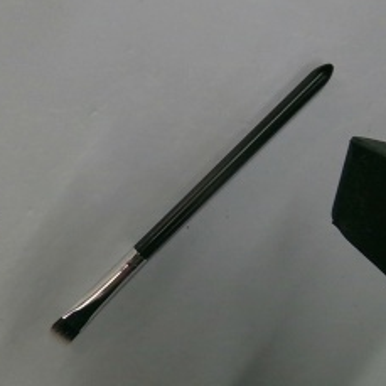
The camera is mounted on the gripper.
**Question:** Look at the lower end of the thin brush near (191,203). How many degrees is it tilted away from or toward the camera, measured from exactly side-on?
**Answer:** Toward by 1 degree.

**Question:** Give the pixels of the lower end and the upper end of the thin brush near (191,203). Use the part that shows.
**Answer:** (59,336) and (330,63)

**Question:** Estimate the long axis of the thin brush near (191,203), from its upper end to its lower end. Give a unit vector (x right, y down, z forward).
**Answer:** [-0.70, 0.71, -0.04]

